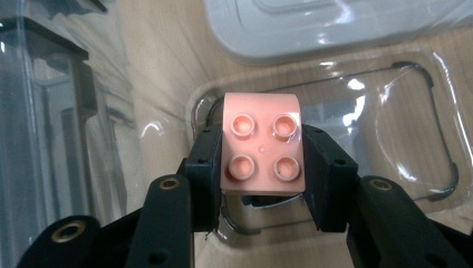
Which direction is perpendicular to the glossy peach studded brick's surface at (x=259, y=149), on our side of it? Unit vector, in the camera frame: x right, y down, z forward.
(-0.02, -0.25, -0.97)
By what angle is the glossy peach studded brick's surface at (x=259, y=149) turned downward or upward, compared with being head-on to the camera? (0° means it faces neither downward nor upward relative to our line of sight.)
Upward by 11°
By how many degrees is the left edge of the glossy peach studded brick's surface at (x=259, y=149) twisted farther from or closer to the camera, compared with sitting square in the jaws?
Farther from the camera by 2°
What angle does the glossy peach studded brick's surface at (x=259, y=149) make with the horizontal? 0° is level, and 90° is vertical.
9°
